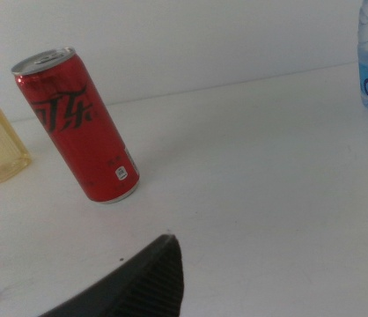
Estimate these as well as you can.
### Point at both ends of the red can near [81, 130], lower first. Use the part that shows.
[118, 200] and [40, 53]

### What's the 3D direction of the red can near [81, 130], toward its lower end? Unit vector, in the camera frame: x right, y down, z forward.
x=0.31, y=0.82, z=0.48

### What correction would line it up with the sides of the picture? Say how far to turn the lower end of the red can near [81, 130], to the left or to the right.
Turn it left by 28°.

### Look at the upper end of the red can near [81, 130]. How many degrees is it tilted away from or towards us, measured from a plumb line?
Away by 1°.

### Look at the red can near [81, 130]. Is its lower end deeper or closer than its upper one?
Deeper.

